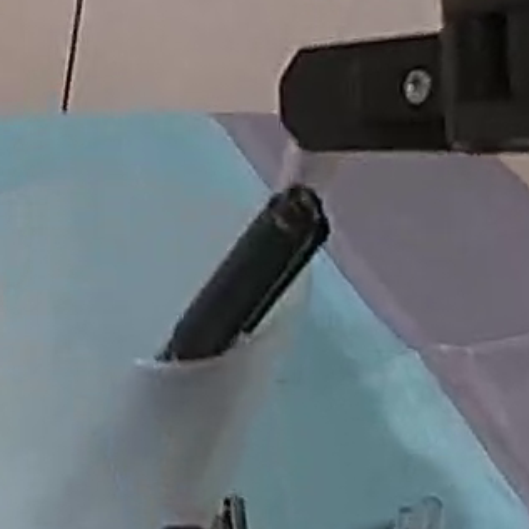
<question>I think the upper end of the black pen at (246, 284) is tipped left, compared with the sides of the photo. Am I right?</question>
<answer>no</answer>
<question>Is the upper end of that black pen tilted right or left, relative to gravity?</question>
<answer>right</answer>
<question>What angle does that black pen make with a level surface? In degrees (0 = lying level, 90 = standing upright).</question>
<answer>71°</answer>
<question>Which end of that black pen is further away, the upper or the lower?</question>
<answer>the lower end</answer>
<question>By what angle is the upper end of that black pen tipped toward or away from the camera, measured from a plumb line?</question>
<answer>2° away from the camera</answer>
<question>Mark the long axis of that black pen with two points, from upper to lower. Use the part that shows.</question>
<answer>(319, 194) and (172, 372)</answer>
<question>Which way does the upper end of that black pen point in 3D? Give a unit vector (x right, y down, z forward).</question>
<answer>(0.57, -0.67, -0.48)</answer>
